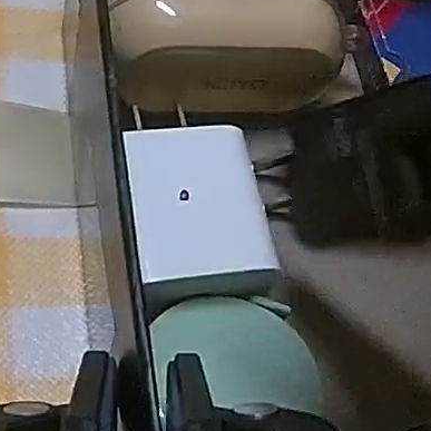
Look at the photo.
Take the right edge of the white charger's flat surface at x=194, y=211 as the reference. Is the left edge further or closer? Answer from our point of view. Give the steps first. Normal (right, down, forward): (0.24, -0.42, -0.88)
Result: closer
